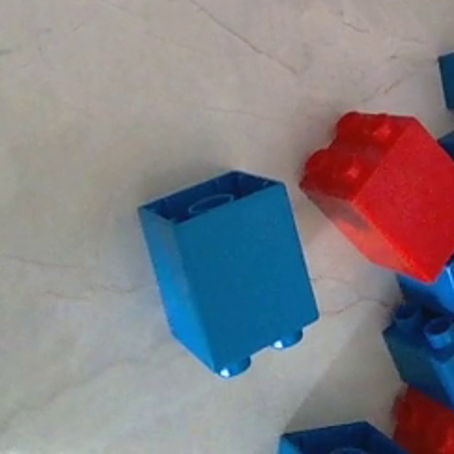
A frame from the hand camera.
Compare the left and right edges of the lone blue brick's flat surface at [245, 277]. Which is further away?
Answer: Right
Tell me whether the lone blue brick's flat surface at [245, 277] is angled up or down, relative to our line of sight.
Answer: Down
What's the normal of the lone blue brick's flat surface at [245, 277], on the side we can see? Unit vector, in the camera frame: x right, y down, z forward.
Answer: [0.37, 0.15, -0.92]
